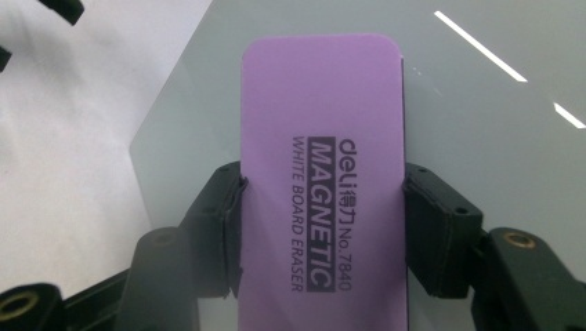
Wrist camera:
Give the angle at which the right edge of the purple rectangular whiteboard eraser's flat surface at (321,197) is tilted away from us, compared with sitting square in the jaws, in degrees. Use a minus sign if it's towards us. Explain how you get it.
Normal (right, down, forward): x=-0.13, y=-0.05, z=-0.99
Line between the fingertips: x=1.00, y=0.01, z=0.01
Result: -8
